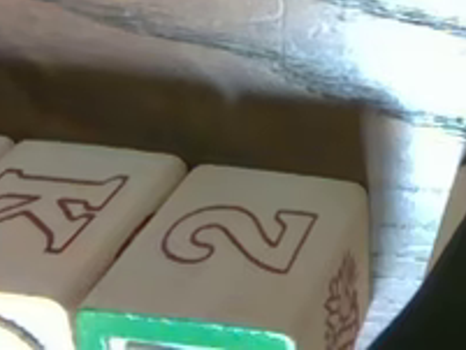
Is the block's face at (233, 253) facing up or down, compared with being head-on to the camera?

up

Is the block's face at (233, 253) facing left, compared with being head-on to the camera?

yes

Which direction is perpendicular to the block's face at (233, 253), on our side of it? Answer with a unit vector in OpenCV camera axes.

[-0.13, -0.79, -0.61]

